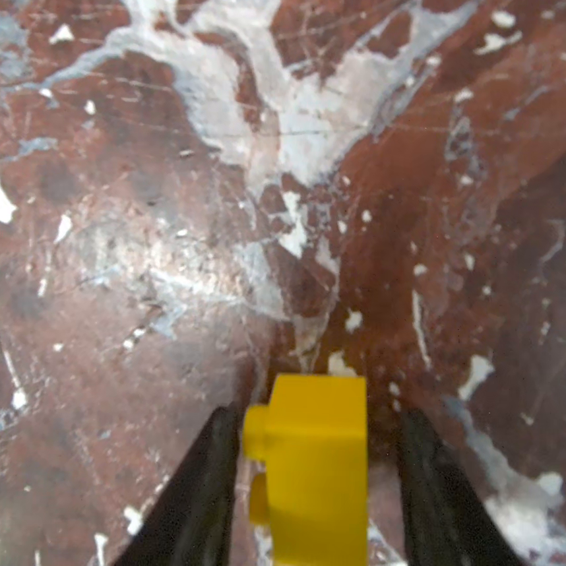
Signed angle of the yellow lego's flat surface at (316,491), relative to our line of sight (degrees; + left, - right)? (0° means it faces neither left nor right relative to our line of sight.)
1
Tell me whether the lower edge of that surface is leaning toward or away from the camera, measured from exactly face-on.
Away.
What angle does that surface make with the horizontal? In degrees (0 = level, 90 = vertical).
5 degrees.
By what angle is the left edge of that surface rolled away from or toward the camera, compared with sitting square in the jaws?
2 degrees away.
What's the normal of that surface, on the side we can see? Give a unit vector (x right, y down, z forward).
(-0.08, 0.43, -0.90)
